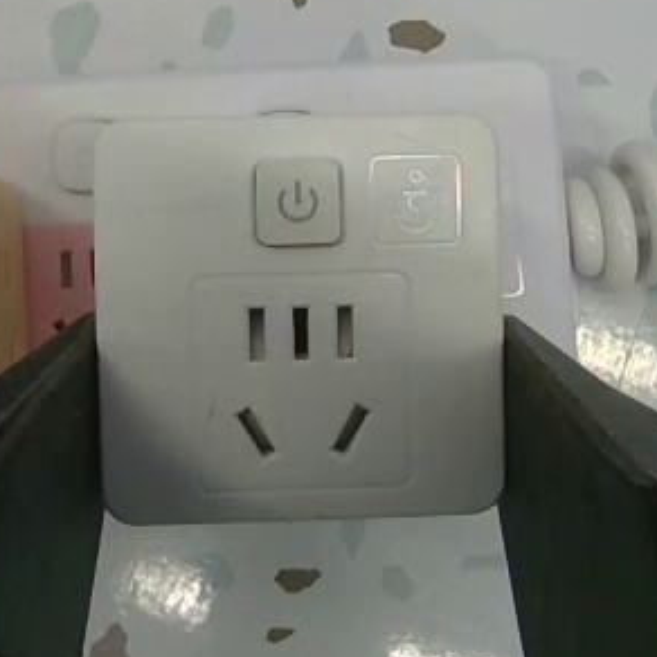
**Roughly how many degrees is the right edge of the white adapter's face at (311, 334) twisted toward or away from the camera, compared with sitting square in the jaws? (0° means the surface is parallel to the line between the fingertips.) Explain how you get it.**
Normal (right, down, forward): [0.04, 0.11, -0.99]
Line between the fingertips: [1.00, 0.00, 0.02]
Result: Away by 1°.

